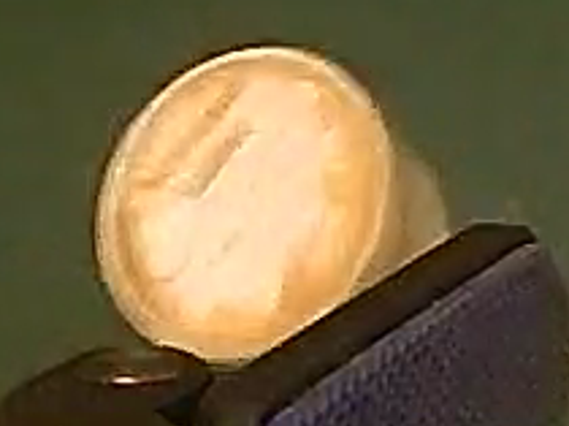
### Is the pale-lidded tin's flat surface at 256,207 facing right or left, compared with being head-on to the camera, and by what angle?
Left by 29 deg

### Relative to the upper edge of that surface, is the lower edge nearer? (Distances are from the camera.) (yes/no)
Yes

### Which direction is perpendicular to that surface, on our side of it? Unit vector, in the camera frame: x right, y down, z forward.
[-0.44, -0.35, -0.83]

